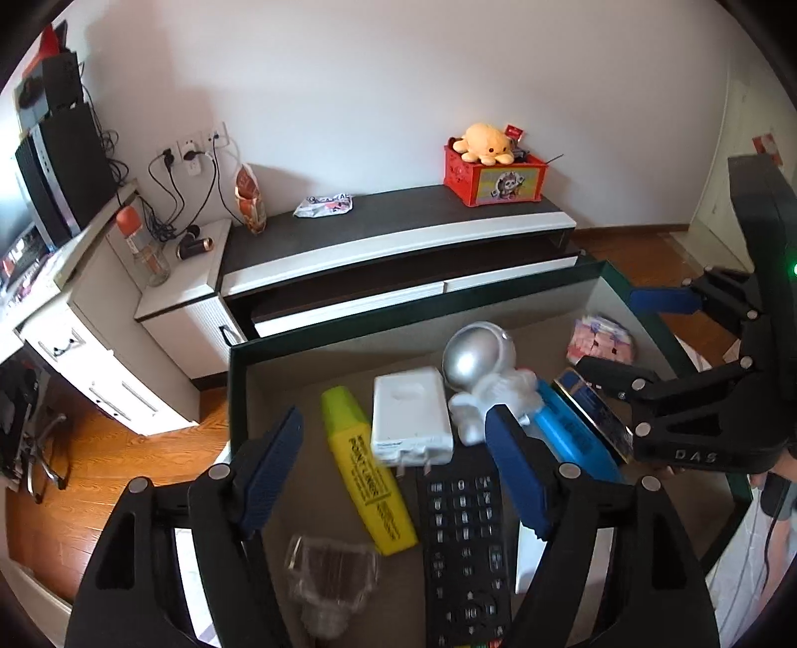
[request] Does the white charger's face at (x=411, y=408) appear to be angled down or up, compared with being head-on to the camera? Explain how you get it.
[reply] Normal (right, down, forward): [-0.15, -0.77, -0.62]
Result: up
